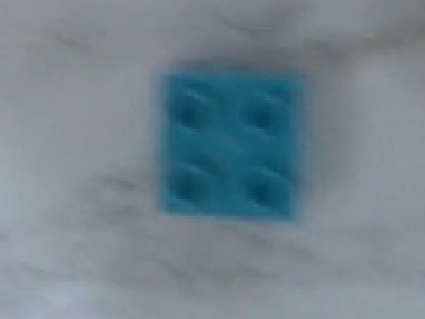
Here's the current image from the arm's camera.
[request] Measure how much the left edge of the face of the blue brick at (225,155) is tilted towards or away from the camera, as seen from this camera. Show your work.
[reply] Normal (right, down, forward): (-0.06, 0.17, -0.98)
Result: away by 3°
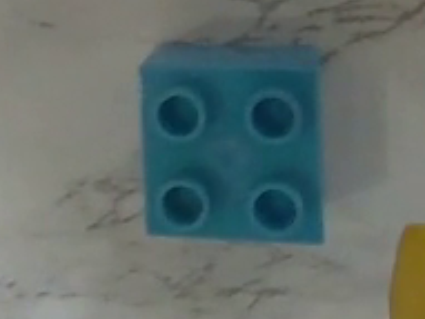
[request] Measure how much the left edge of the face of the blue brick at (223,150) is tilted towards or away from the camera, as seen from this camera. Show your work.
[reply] Normal (right, down, forward): (-0.09, 0.32, -0.94)
Result: away by 5°
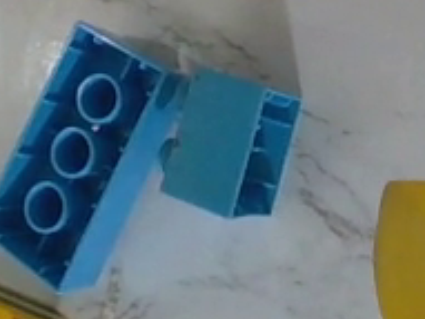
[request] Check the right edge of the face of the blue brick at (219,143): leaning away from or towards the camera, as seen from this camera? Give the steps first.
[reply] Normal (right, down, forward): (-0.35, -0.03, -0.94)
Result: towards
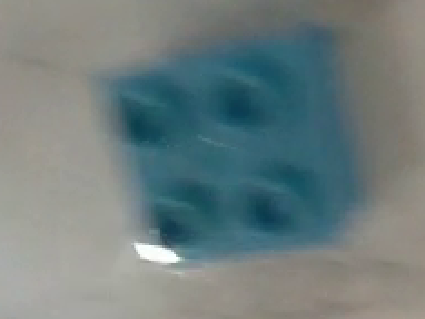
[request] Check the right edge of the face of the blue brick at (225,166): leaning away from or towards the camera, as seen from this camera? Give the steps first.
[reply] Normal (right, down, forward): (-0.38, 0.22, -0.90)
Result: towards
